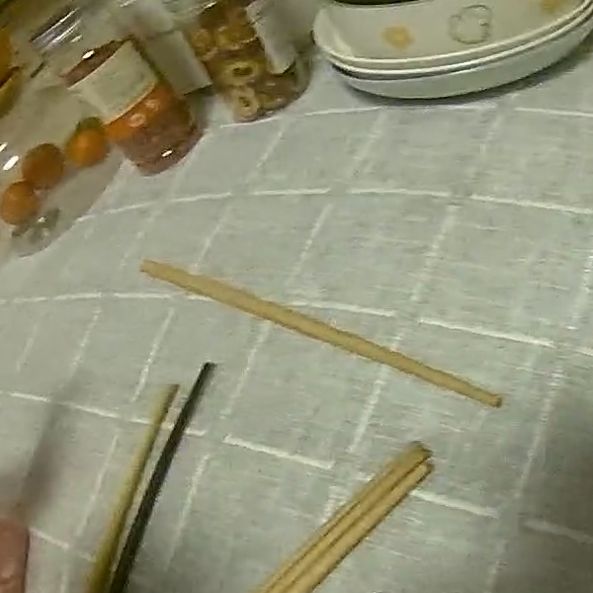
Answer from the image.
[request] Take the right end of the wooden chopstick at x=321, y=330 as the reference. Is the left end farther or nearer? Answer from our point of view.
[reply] farther
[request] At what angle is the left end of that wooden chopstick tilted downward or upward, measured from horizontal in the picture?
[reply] up by 21°
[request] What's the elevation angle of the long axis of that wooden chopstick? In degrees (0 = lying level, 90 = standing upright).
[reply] 0°
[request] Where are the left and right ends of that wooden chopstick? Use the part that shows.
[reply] x=141, y=265 and x=501, y=405
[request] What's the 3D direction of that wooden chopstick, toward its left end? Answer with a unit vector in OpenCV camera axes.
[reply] [-0.70, -0.26, 0.67]
